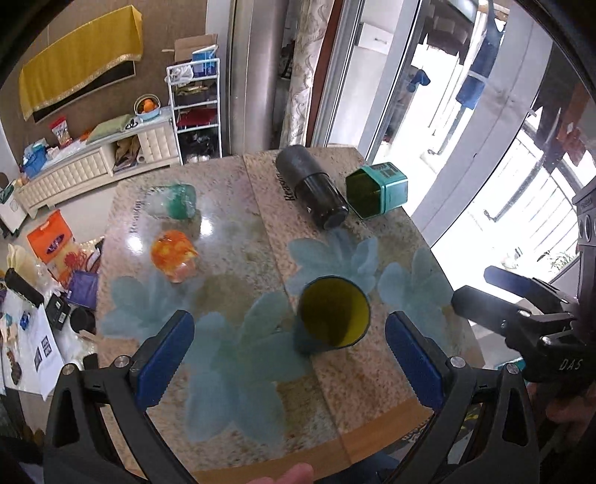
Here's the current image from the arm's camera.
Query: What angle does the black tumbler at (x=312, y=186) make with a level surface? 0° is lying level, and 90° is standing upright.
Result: 7°.
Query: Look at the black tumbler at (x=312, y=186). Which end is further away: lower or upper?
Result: The upper end.
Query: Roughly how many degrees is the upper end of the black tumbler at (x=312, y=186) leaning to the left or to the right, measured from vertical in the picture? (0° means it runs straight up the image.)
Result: To the left by 32°.
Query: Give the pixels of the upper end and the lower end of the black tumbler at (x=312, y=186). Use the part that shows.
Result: (x=286, y=147) and (x=336, y=227)
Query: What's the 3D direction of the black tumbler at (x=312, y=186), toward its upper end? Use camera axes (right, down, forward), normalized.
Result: (-0.42, -0.83, 0.36)
